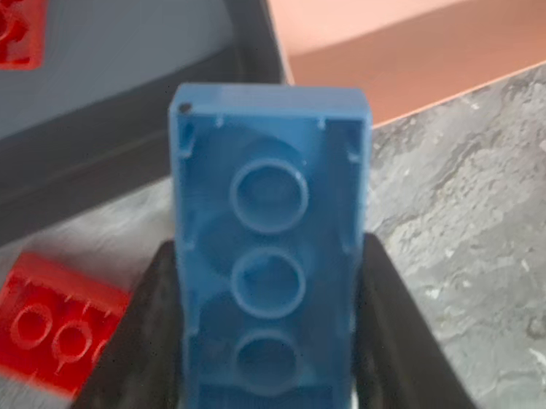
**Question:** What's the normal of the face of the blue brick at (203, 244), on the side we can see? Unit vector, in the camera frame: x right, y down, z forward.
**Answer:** [-0.05, 0.58, -0.82]

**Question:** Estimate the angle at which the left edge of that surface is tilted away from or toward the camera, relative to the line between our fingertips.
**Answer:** Away from the camera by 4 degrees

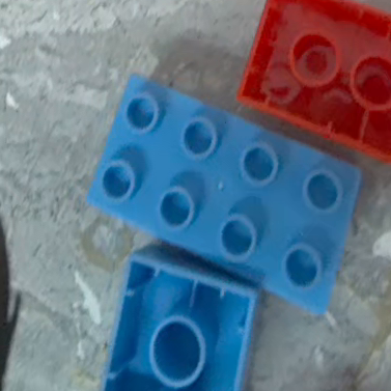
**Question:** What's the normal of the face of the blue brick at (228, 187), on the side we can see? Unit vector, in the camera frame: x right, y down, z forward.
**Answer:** [-0.20, 0.10, -0.98]

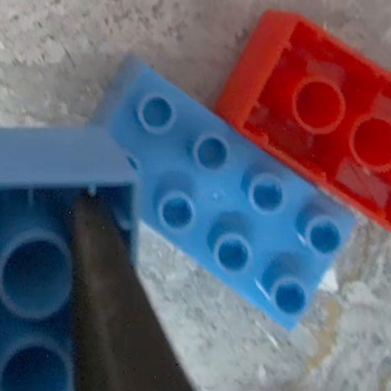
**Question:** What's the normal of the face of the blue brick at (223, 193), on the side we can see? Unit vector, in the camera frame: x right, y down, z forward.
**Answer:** [0.25, 0.32, -0.91]

